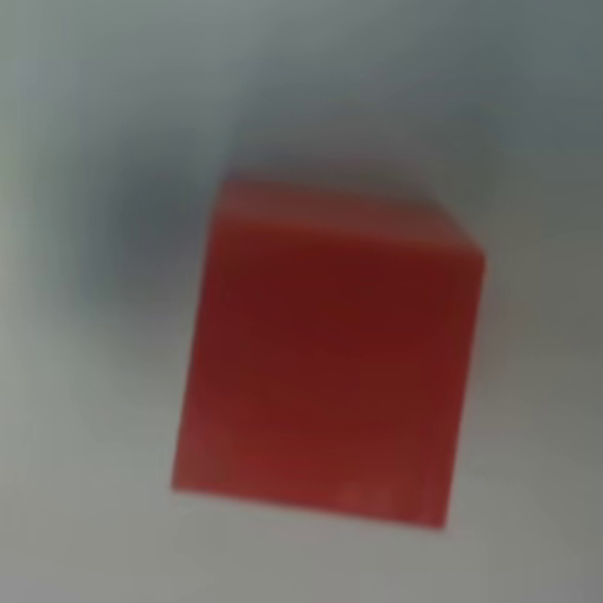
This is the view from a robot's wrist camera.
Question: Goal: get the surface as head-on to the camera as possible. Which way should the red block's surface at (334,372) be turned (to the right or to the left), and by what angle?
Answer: Turn it 5 degrees left.

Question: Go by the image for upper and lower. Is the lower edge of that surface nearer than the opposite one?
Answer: No.

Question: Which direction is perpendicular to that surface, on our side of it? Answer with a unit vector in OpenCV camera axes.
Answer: x=0.05, y=0.18, z=-0.98

